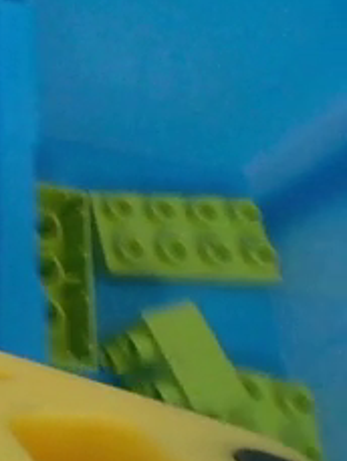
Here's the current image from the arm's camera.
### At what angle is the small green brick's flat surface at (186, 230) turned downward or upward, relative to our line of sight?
Up by 26°.

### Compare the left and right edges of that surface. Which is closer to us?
Left.

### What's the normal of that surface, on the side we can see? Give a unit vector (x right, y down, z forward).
(0.49, -0.38, -0.79)

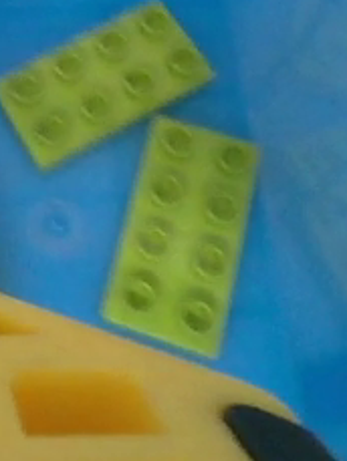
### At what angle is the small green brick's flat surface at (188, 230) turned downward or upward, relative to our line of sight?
Up by 12°.

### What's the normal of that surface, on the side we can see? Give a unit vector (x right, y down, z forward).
(0.15, -0.21, -0.97)

